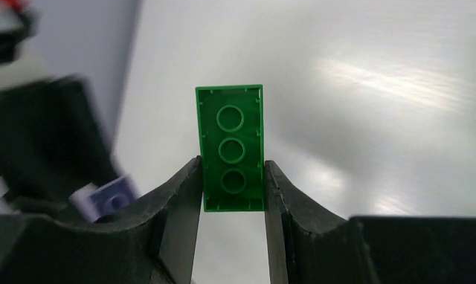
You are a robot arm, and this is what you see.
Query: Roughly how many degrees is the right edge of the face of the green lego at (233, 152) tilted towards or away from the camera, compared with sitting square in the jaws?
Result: away by 3 degrees
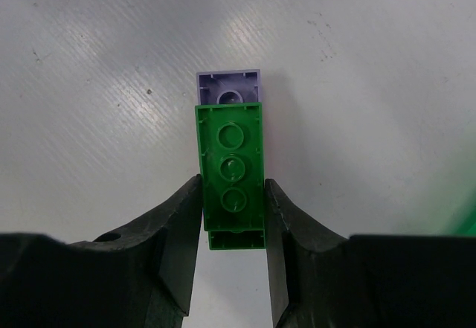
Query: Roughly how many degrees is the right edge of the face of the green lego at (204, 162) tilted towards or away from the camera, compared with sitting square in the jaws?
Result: towards by 1 degree
